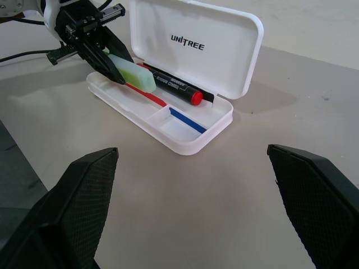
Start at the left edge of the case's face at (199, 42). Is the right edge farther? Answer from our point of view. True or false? false
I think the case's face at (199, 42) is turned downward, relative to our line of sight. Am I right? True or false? true
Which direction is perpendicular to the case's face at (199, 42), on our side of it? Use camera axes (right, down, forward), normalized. (-0.68, 0.40, -0.61)
